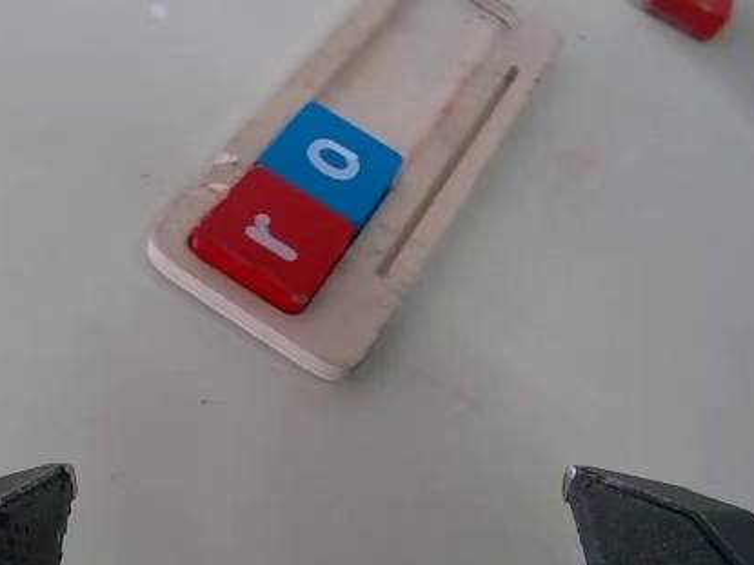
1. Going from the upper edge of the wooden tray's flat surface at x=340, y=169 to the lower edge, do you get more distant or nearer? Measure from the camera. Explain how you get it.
Normal (right, down, forward): (0.39, -0.59, -0.71)
Result: Nearer.
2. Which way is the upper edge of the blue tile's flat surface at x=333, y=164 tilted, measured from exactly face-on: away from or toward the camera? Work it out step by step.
Normal (right, down, forward): (0.39, -0.58, -0.72)
Result: Away.
